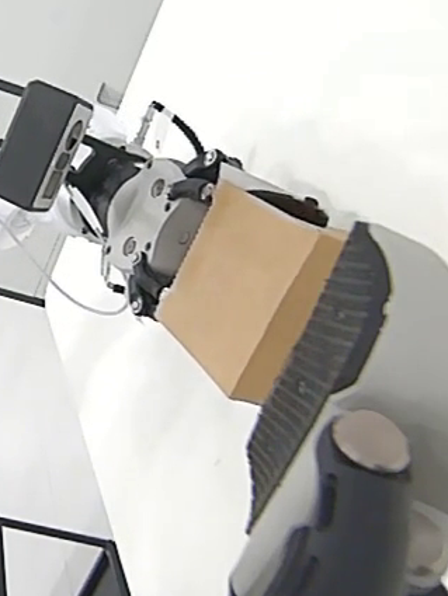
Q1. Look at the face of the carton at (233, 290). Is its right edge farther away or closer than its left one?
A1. closer

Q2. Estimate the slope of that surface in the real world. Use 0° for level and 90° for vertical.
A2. 7°

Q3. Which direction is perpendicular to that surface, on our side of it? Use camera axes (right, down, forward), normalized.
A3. [-0.77, -0.26, -0.58]

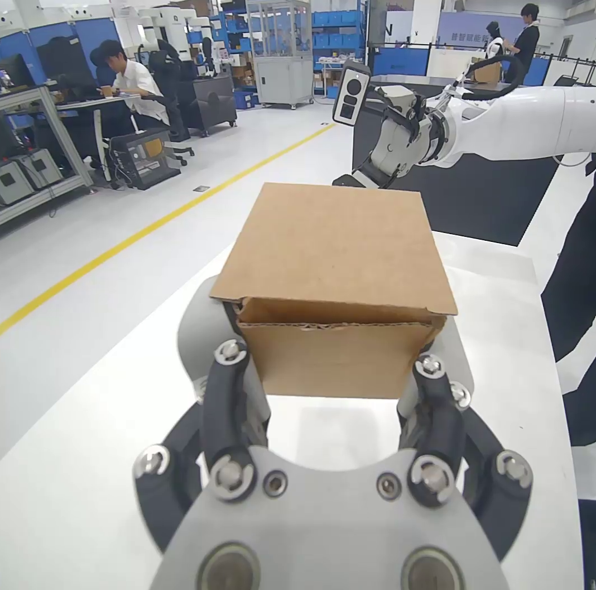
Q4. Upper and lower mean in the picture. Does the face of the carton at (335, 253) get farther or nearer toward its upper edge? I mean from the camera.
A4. farther

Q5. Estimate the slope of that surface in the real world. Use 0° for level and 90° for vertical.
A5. 7°

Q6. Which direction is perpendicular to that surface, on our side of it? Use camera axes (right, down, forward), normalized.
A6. [-0.06, -0.65, -0.76]

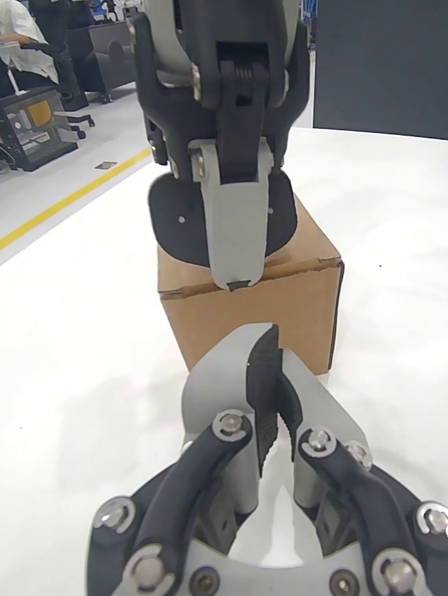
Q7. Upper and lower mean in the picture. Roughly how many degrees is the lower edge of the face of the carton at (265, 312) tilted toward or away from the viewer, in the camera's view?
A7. away from the viewer by 38°

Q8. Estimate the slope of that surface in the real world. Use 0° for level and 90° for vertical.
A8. 86°

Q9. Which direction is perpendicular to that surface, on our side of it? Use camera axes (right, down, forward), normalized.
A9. [0.07, 0.57, -0.82]

